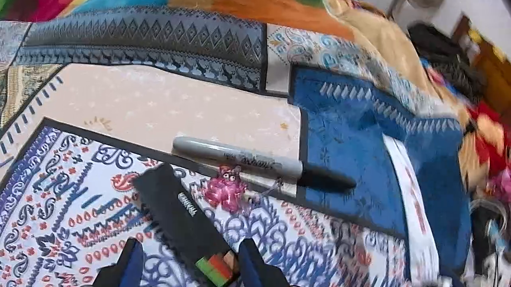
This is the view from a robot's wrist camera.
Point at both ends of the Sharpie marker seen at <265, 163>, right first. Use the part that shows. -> <355, 188> and <173, 142>
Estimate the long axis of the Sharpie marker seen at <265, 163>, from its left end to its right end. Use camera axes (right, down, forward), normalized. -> x=0.95, y=0.23, z=0.20
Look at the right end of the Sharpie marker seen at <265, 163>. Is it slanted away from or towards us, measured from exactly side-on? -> Away
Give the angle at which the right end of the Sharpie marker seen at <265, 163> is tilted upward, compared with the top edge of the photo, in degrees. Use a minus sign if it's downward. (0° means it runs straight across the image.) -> -14
